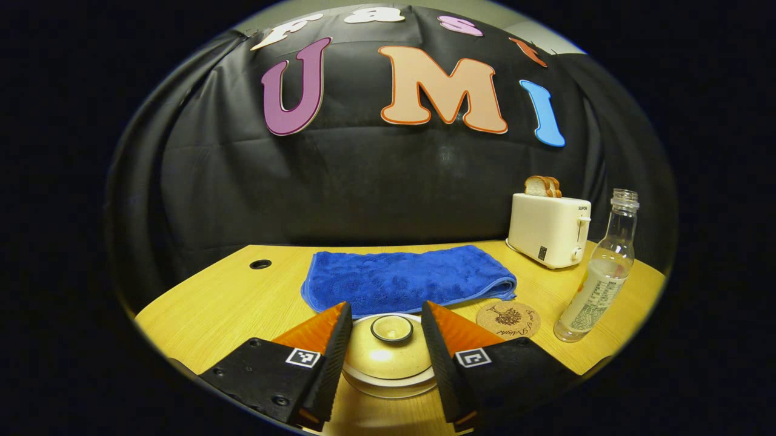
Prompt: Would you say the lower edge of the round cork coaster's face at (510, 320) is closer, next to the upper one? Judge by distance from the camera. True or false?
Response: True

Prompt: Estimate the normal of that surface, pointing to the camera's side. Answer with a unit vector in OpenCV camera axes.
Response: (-0.02, -0.98, -0.19)

